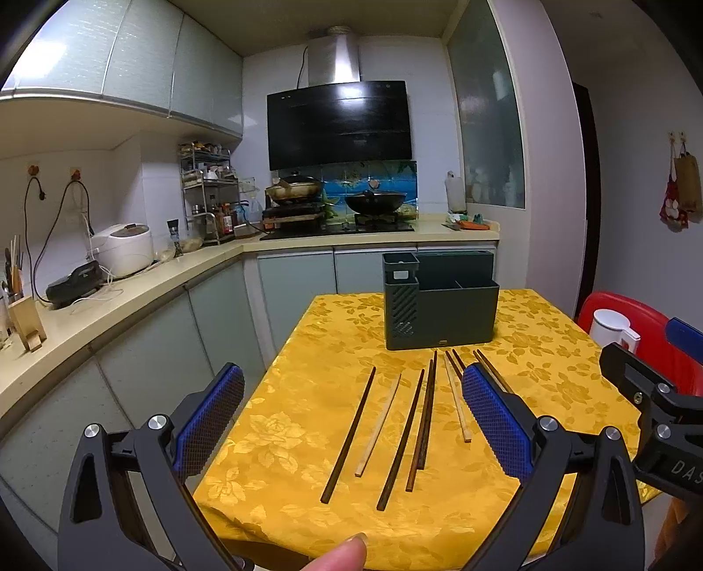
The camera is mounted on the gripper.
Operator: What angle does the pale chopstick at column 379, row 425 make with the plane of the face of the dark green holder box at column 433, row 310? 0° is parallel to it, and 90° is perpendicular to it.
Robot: 73°
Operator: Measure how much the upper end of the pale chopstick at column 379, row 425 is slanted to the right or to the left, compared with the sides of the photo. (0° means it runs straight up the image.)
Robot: 22° right
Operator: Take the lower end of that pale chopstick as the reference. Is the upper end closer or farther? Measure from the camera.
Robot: farther
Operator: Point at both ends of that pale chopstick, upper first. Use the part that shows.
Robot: column 399, row 373 and column 356, row 476
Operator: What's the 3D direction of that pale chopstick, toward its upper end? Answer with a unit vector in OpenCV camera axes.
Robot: x=0.36, y=-0.31, z=0.88
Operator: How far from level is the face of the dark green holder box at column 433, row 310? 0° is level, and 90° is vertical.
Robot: 90°
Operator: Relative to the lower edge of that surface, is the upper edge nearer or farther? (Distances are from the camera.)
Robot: nearer
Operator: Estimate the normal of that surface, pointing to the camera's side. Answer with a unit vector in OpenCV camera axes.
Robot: x=-0.06, y=0.33, z=-0.94
